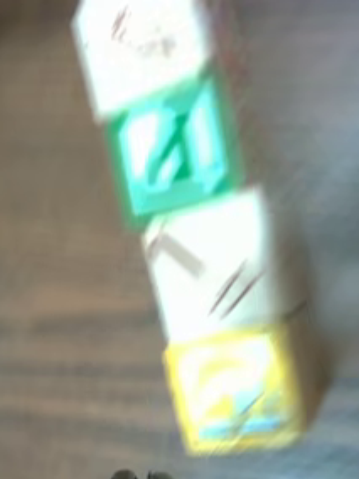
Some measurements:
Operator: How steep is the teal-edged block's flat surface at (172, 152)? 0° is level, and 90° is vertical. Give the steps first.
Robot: Normal (right, down, forward): x=-0.34, y=0.03, z=-0.94
Up: x=-0.38, y=0.04, z=-0.92
Result: 3 degrees
